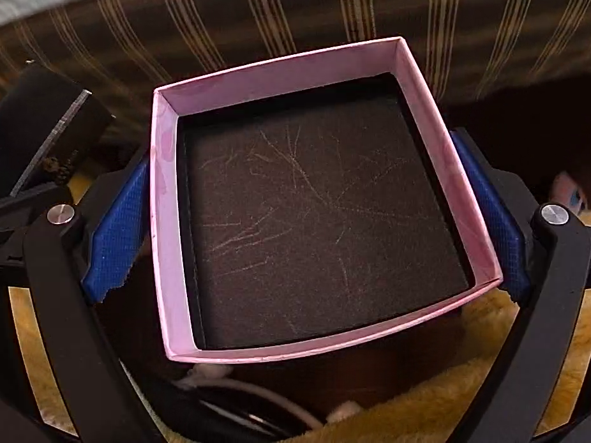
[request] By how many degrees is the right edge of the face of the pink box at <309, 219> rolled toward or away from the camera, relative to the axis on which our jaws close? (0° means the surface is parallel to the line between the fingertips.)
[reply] toward by 8 deg
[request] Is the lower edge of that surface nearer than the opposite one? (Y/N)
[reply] Y
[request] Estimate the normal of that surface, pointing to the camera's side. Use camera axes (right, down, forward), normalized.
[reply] (-0.15, -0.34, -0.93)
